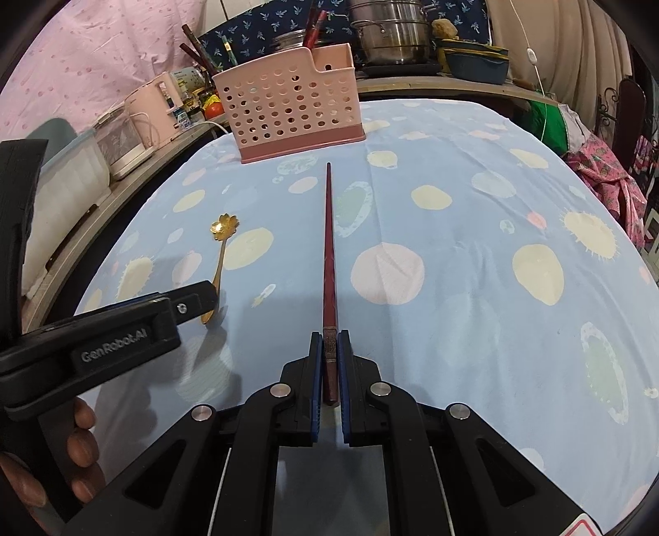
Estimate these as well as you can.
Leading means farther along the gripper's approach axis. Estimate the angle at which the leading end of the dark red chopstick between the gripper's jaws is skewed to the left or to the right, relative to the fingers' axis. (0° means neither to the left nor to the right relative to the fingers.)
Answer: 1 deg to the left
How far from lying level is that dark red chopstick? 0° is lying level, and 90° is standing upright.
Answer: 2 deg
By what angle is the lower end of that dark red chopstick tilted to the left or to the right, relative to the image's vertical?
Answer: 1 deg to the right
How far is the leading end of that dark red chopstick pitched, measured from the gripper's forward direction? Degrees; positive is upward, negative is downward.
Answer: 32
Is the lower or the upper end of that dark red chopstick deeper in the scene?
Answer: The upper end
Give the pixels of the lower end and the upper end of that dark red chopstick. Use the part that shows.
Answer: <331, 405> and <328, 162>
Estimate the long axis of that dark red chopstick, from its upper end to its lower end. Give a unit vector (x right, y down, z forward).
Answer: [0.01, 0.71, -0.70]
